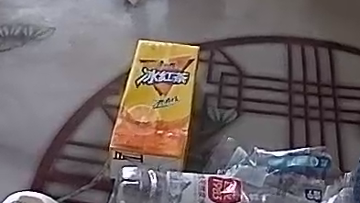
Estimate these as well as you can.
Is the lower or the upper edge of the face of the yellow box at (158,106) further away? The upper edge.
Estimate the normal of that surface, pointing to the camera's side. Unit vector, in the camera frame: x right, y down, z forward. [0.04, -0.71, -0.71]
